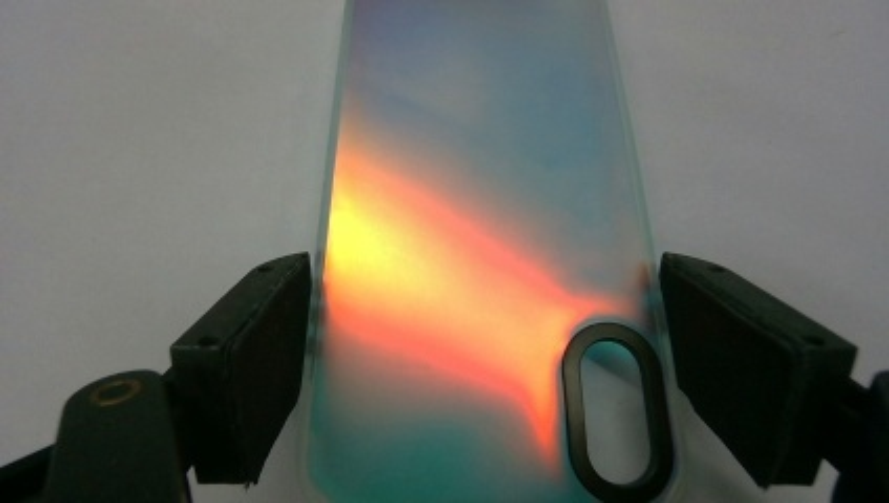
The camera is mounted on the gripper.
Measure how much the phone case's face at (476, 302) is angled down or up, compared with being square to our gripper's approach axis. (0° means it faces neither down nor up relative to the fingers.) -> 43° up
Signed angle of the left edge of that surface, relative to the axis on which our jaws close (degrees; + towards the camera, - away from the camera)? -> -5
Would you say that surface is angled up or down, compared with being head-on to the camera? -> up
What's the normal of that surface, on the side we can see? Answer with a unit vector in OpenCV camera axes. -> [-0.07, -0.42, -0.90]
